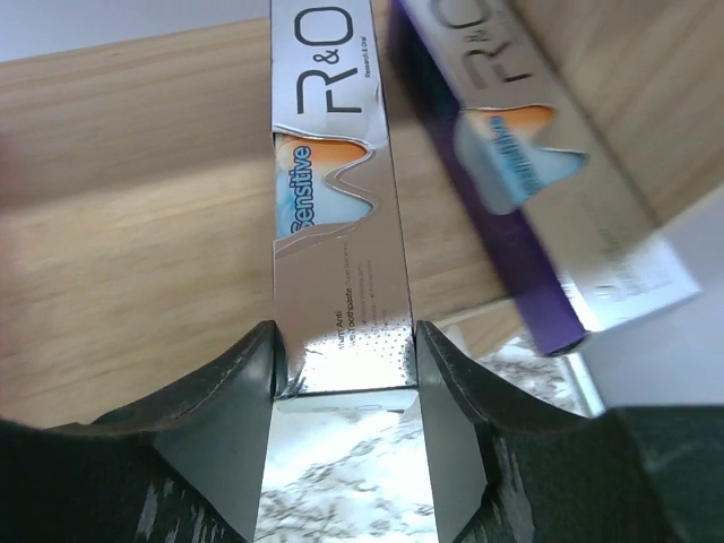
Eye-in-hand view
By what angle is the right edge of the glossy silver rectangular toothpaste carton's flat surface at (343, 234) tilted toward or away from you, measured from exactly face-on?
2° toward me

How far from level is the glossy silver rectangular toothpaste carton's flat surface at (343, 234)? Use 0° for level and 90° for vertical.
3°

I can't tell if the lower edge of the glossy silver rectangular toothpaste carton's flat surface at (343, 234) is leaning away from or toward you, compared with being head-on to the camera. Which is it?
toward me

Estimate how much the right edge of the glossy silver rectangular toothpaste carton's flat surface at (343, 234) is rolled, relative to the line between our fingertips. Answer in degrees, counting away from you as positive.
1

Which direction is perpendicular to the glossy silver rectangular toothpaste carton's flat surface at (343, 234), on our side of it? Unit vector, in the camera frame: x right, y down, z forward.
x=0.00, y=-0.39, z=-0.92

